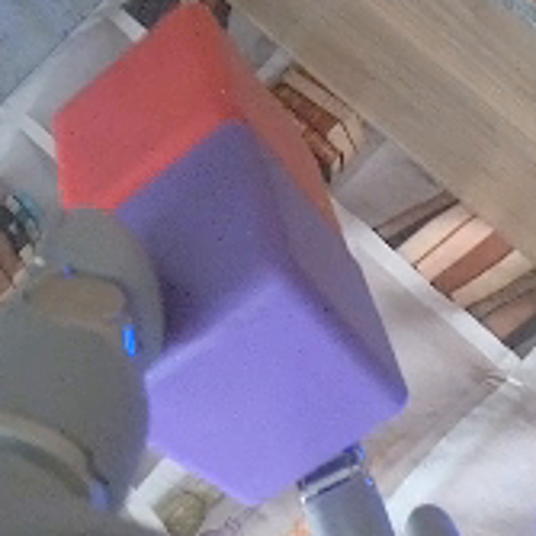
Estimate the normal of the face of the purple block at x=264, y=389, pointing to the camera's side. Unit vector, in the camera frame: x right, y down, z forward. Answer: (0.11, 0.55, -0.83)
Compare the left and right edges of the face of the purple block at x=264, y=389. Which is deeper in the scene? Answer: the right edge
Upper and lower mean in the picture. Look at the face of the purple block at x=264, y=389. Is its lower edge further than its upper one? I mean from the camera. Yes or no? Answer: yes
